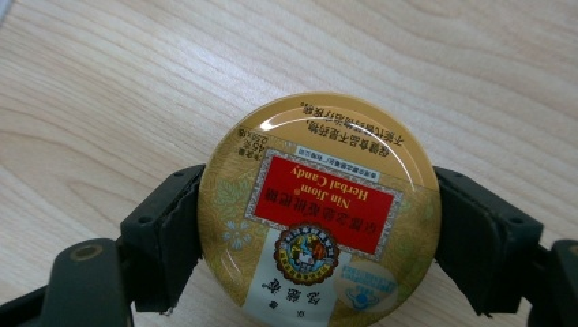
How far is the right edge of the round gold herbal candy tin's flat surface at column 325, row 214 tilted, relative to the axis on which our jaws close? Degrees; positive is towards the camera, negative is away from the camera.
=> 2
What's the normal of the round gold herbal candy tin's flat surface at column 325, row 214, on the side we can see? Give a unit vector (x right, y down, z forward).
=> x=-0.03, y=0.04, z=-1.00
